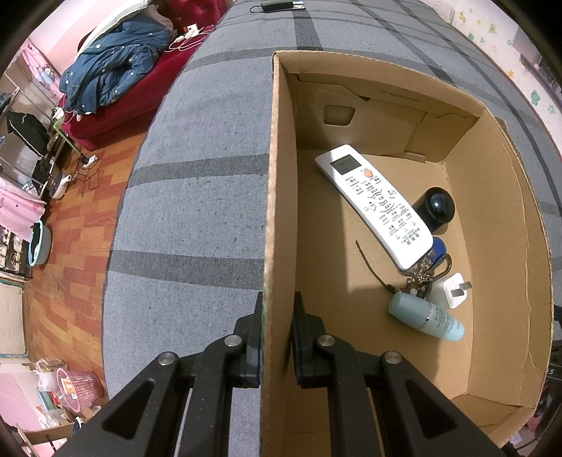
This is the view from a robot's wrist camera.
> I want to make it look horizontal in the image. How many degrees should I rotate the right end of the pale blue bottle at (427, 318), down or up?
Turn it up by 27°
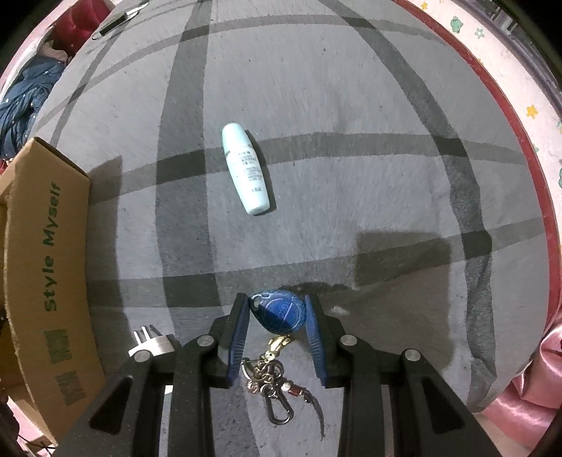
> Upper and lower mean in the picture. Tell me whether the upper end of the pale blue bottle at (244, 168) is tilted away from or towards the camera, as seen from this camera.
Away from the camera
